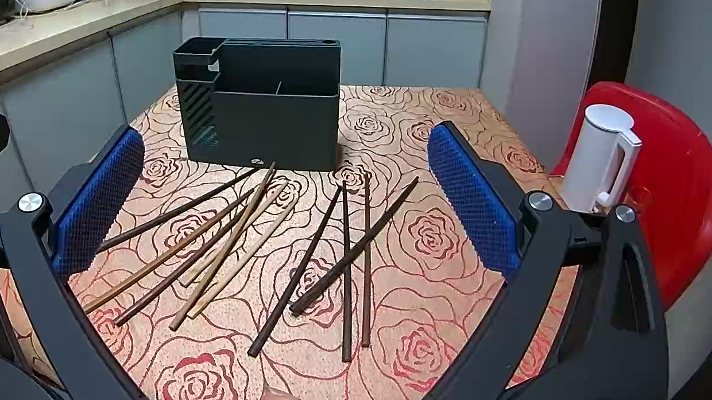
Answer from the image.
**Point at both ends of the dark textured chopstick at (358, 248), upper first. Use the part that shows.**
(417, 178) and (291, 312)

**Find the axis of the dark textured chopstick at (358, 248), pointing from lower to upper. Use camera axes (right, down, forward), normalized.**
x=0.51, y=-0.51, z=0.70

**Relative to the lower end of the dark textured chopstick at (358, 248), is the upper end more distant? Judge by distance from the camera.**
yes

